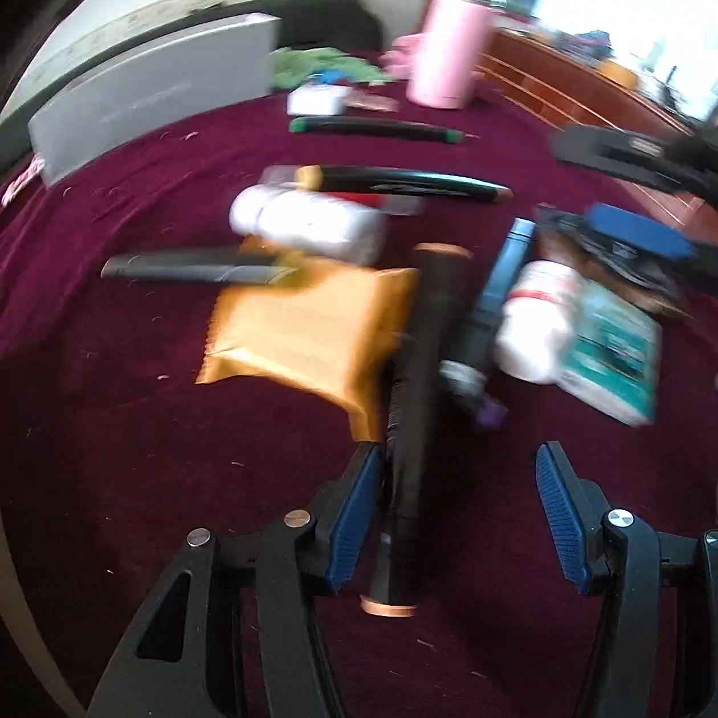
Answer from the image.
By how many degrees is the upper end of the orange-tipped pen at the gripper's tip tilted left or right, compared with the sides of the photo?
8° right
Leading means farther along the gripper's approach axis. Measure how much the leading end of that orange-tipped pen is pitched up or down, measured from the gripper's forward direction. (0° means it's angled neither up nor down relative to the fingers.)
49° up
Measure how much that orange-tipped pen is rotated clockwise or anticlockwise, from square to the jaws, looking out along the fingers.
8° clockwise
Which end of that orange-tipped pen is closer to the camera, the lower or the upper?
Lower
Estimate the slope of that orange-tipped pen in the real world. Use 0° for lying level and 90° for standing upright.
6°
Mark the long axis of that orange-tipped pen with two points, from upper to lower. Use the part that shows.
(443, 243) and (388, 617)
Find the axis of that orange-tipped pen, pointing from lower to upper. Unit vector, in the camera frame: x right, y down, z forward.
[0.22, -0.89, 0.39]
